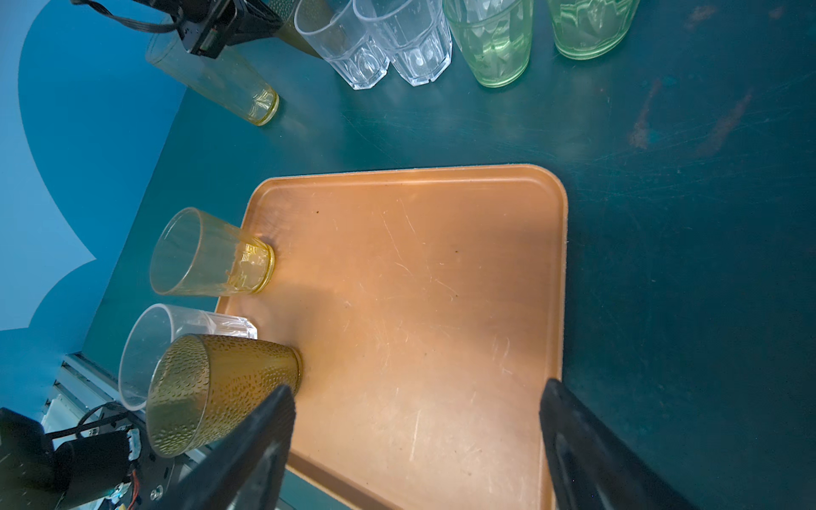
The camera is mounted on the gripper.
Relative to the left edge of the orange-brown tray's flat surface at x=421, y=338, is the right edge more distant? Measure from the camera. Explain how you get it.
Normal (right, down, forward): x=-0.42, y=-0.24, z=-0.87
Result: nope
